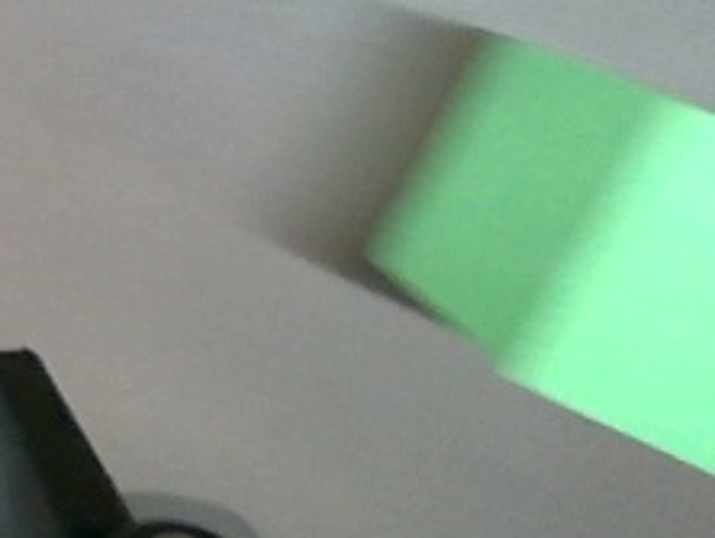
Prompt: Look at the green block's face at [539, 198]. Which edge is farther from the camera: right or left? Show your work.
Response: Normal (right, down, forward): x=-0.79, y=-0.38, z=-0.49
Result: the left edge

